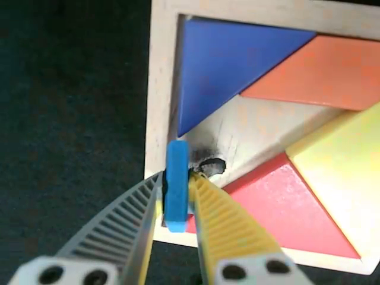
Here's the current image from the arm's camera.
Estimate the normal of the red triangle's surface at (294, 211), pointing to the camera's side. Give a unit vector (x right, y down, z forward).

[-0.09, 0.42, -0.90]

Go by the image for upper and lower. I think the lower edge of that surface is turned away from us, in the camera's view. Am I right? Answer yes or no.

yes

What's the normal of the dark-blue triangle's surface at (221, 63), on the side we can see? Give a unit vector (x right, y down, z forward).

[-0.08, 0.44, -0.89]

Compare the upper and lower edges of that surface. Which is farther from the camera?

the lower edge

